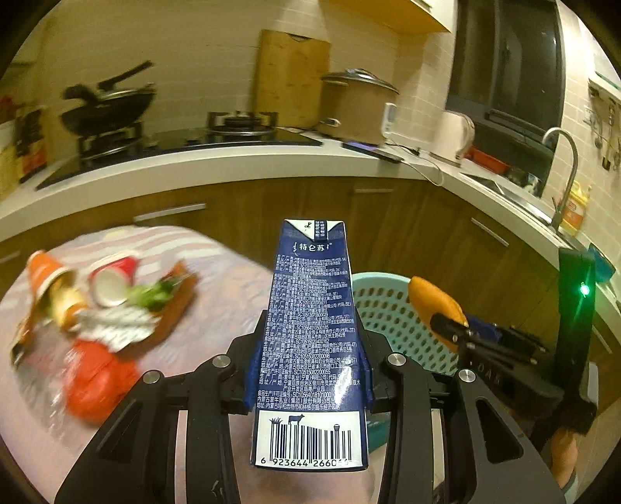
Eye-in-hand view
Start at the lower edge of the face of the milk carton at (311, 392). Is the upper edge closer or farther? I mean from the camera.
farther
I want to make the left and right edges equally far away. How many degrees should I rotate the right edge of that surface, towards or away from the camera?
0°
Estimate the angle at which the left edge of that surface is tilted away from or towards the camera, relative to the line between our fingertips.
1° away from the camera
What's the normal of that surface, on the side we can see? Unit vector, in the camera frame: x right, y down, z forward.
x=0.00, y=-0.79, z=-0.61
